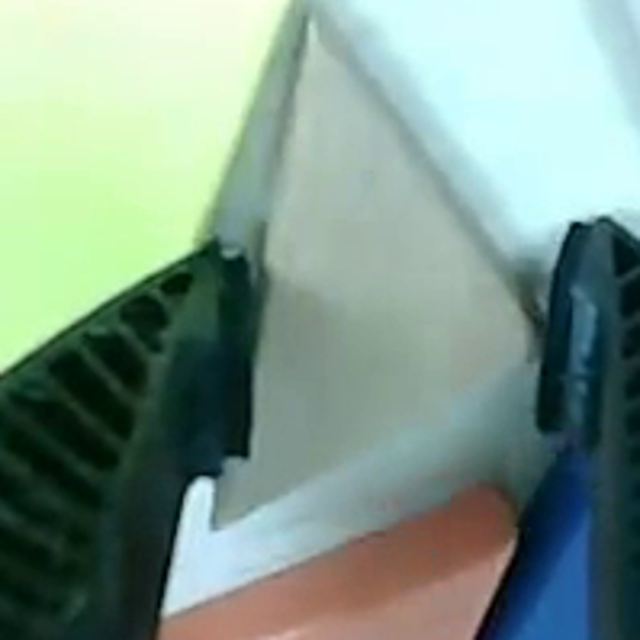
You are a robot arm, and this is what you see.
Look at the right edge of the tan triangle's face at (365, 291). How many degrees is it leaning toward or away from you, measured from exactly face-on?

7 deg away

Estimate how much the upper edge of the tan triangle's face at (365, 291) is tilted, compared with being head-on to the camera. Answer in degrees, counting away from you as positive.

-30

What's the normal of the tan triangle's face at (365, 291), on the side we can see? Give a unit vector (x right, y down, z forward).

(0.08, 0.52, -0.85)

